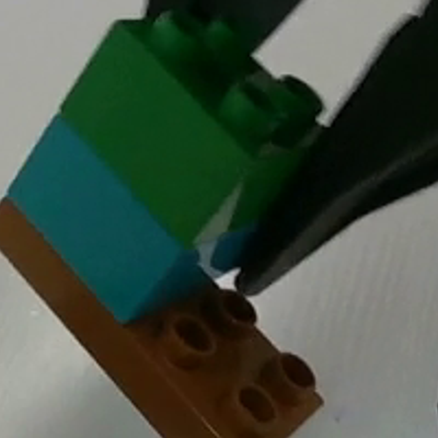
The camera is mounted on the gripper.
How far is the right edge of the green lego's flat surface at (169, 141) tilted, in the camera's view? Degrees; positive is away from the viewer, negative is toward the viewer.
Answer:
-31
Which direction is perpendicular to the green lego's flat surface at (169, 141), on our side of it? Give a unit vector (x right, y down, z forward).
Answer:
[-0.46, 0.20, -0.87]
